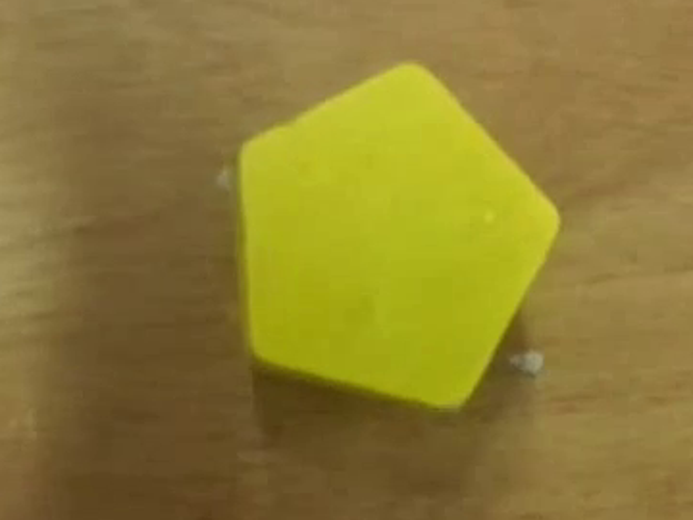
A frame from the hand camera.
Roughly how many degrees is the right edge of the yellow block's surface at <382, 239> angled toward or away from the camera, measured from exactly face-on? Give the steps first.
Normal (right, down, forward): x=0.11, y=0.00, z=-0.99
Result: 8° away from the camera
